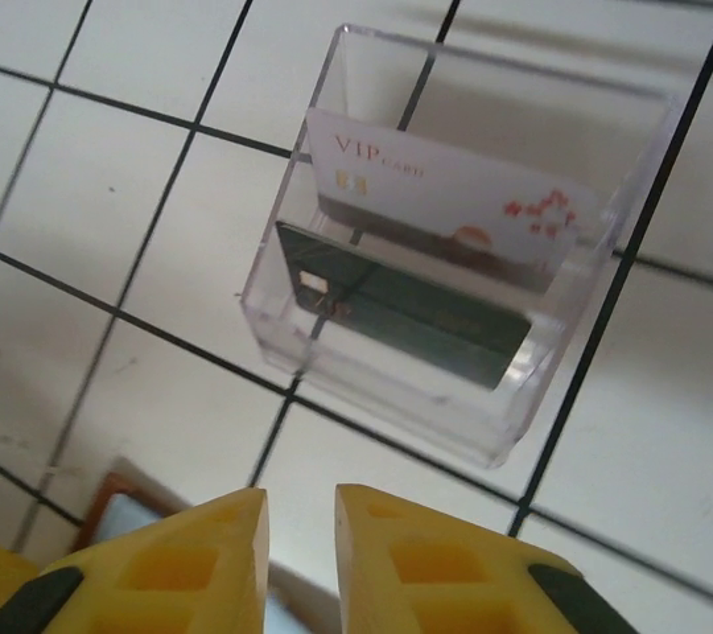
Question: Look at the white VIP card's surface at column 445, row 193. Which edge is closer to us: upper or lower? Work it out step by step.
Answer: Normal (right, down, forward): (-0.45, 0.80, -0.40)
Result: Upper

